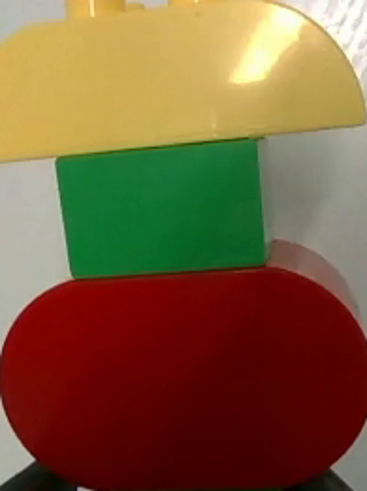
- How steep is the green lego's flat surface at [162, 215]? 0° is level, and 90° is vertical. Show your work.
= Normal (right, down, forward): [-0.18, 0.13, -0.98]
Up: [-0.20, 0.13, -0.97]
Result: 1°
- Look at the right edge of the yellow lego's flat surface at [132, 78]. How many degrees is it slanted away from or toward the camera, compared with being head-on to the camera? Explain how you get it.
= Normal (right, down, forward): [-0.18, 0.06, -0.98]
Result: Toward the camera by 14°
